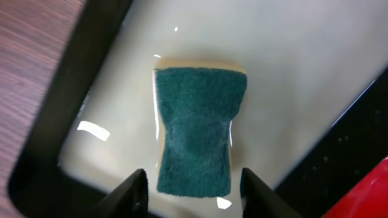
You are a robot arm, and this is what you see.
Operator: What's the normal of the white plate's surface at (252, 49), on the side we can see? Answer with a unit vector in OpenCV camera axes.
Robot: x=0.03, y=0.31, z=-0.95
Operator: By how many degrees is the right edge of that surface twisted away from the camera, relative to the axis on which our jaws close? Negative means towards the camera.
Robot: 2
